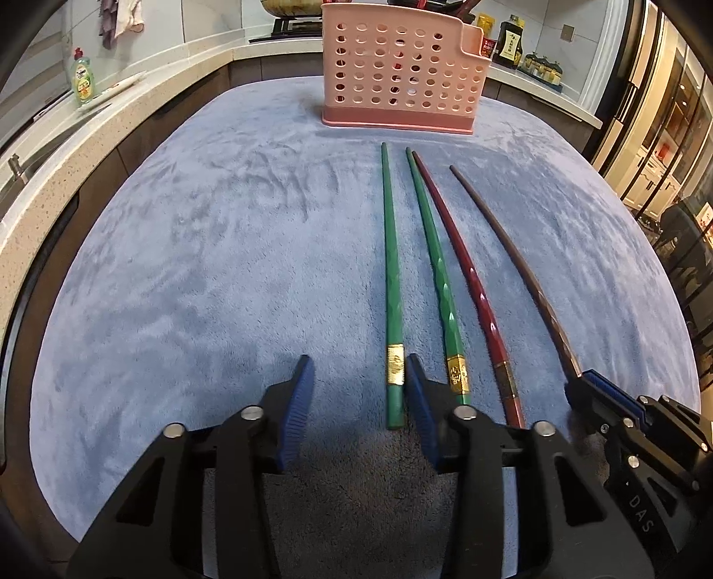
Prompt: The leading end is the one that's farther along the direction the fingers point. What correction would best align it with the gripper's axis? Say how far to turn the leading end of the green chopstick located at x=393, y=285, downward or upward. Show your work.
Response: Ends: upper x=383, y=142; lower x=395, y=429
Axis, lower to upper (right, down, forward): (0.04, -0.83, 0.55)
Fingers: (-0.01, -0.27, 0.96)
Result: Turn it 41 deg down.

